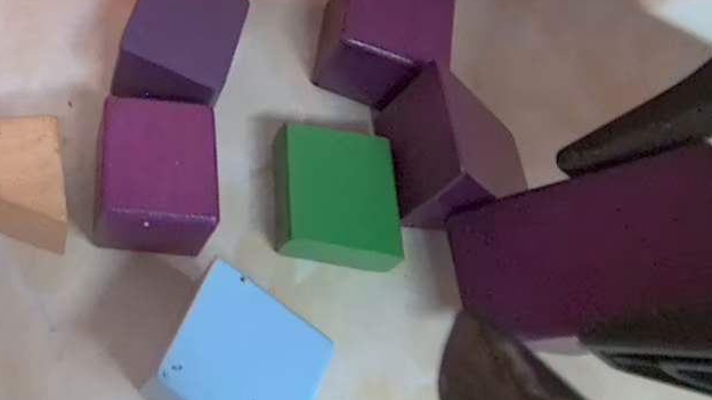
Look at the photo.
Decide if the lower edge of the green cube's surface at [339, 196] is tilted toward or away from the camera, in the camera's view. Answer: Toward the camera.
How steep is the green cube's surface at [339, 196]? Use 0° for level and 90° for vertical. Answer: 2 degrees.
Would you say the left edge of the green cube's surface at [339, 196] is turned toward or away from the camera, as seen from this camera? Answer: Toward the camera.
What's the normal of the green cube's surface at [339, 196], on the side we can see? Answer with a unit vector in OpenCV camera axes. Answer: [0.32, -0.28, -0.90]
